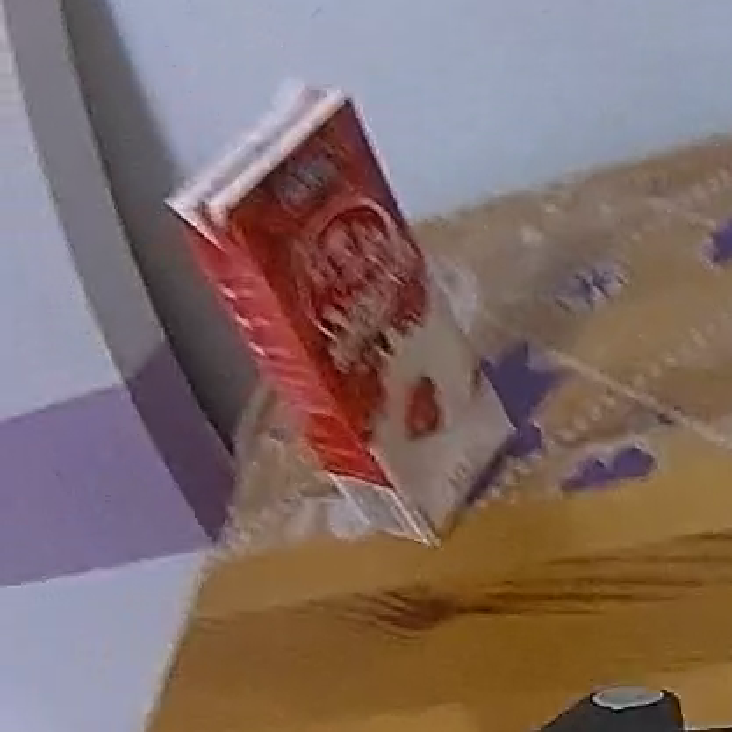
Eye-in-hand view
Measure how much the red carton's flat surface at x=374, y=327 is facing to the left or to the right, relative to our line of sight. To the right by 38 degrees.
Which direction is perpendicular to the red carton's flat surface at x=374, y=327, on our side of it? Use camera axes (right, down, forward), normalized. (0.61, 0.09, -0.79)
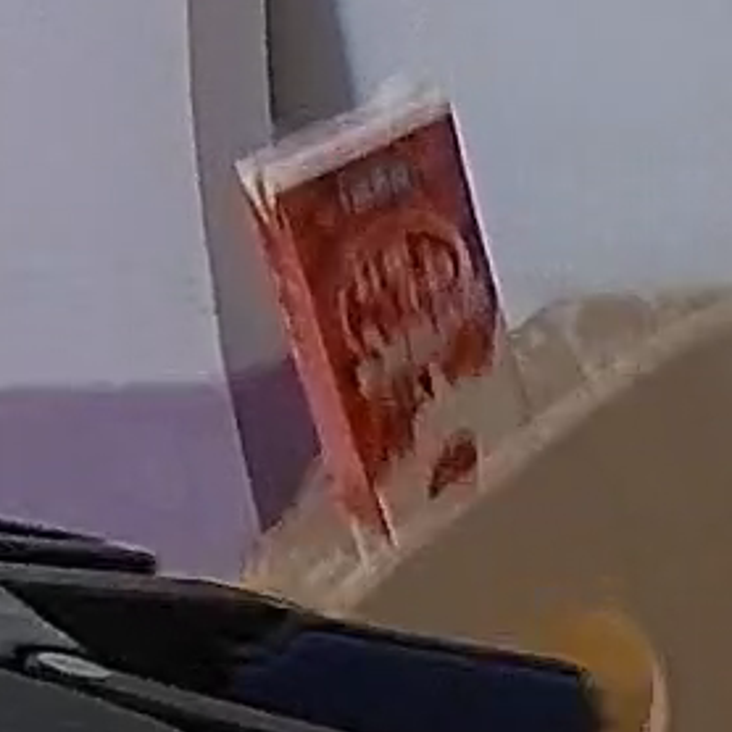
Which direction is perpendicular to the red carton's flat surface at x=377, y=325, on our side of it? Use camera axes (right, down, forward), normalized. (0.35, 0.17, -0.92)
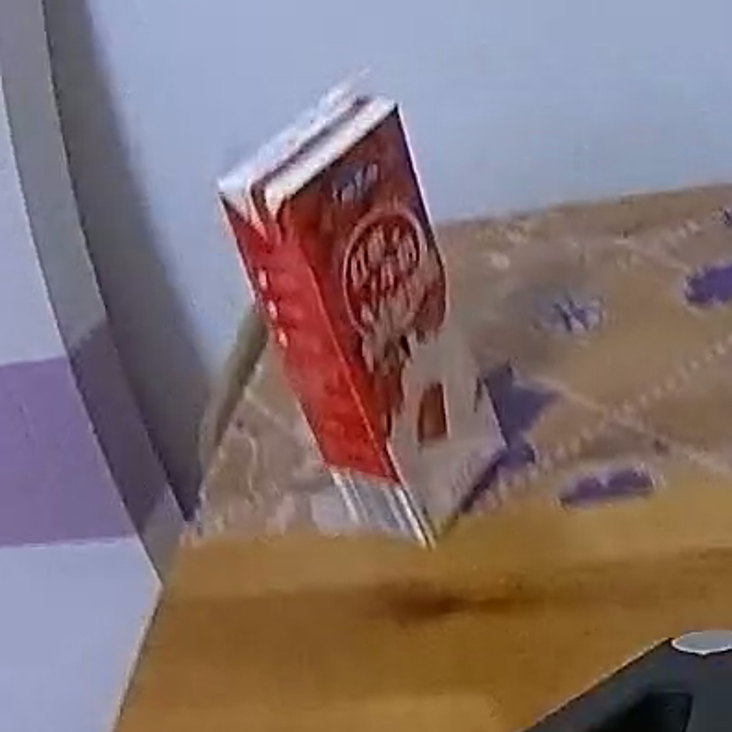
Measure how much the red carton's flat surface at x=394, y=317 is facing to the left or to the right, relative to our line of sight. To the right by 47 degrees.
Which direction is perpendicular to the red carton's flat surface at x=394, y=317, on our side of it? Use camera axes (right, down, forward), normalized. (0.71, 0.13, -0.69)
